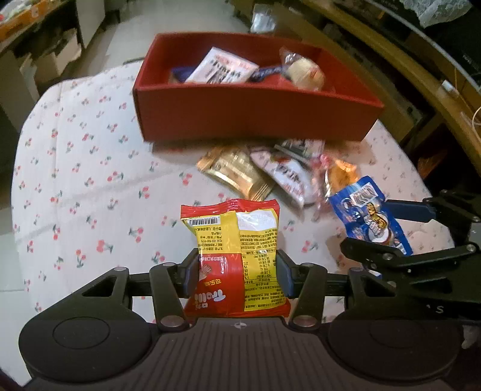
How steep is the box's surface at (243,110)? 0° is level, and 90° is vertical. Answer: 86 degrees
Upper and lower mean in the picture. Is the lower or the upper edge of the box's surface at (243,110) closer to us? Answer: Upper
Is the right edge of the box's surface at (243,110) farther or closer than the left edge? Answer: Farther
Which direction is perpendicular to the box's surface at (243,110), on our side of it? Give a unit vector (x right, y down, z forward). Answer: x=0.17, y=0.85, z=-0.50
